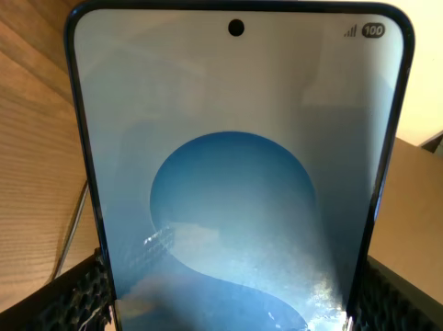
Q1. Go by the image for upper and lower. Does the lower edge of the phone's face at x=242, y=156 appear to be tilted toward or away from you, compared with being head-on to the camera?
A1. Away from me

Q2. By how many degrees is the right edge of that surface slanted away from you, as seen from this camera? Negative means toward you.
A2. -1

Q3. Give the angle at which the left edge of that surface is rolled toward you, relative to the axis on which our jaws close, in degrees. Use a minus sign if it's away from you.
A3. -3

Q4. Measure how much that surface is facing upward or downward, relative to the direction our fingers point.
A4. Upward by 5 degrees

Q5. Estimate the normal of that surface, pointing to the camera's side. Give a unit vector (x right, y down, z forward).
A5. (-0.09, 0.36, -0.93)

